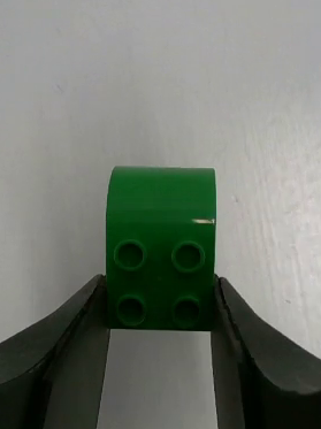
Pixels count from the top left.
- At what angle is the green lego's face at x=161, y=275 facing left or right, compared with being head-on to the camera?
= Left by 4 degrees
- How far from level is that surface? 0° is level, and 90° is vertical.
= 10 degrees
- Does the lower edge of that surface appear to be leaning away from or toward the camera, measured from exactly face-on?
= Away from the camera
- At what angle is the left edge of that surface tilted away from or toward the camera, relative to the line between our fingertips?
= Away from the camera by 1 degree
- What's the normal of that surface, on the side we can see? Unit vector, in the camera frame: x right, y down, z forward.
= [-0.07, 0.11, -0.99]
